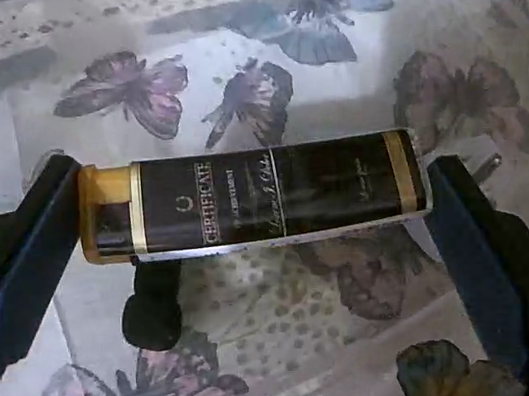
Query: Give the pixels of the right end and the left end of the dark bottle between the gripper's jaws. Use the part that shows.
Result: (426, 168) and (75, 220)
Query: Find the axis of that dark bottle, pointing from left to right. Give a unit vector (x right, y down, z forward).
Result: x=0.98, y=-0.15, z=0.08
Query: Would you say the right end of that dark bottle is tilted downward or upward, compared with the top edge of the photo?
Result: Up.
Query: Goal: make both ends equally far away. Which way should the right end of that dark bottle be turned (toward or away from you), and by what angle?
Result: Turn it toward me by 4°.
